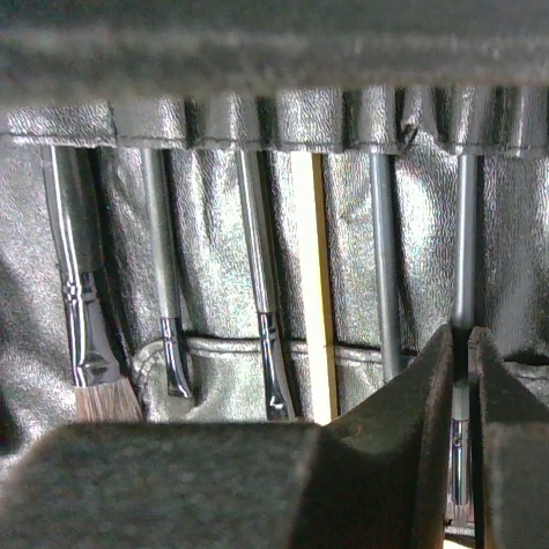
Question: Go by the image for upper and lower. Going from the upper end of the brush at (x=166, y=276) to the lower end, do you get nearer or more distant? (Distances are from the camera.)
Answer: more distant

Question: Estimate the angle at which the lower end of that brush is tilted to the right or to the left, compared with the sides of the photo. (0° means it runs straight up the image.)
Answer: to the right by 6 degrees

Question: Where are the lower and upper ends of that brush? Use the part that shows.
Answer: (x=180, y=400) and (x=152, y=149)

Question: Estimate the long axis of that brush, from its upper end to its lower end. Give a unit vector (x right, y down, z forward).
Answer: x=0.05, y=0.96, z=0.26

